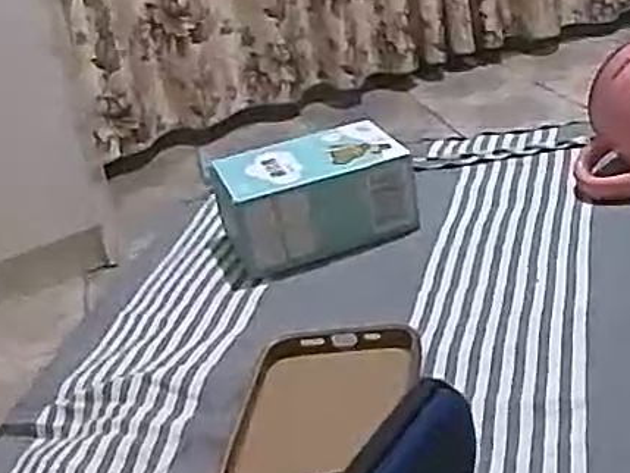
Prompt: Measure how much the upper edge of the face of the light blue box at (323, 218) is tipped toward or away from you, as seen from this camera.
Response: 16 deg toward me

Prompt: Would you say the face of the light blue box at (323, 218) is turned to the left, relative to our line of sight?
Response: no

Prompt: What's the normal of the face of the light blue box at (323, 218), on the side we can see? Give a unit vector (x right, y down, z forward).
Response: x=0.29, y=0.28, z=-0.91

